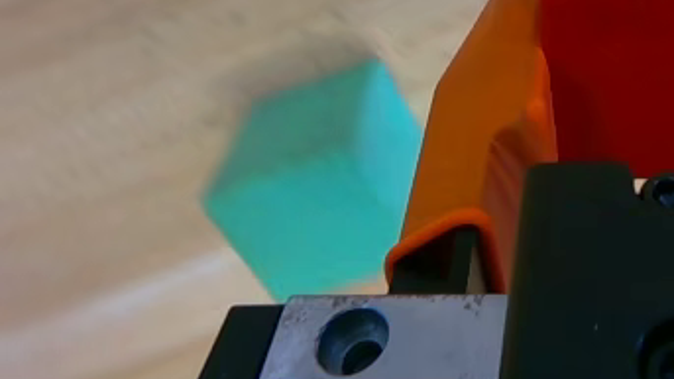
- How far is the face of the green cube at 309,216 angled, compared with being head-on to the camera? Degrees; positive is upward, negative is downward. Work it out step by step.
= Normal (right, down, forward): (-0.17, 0.64, -0.75)
Result: -42
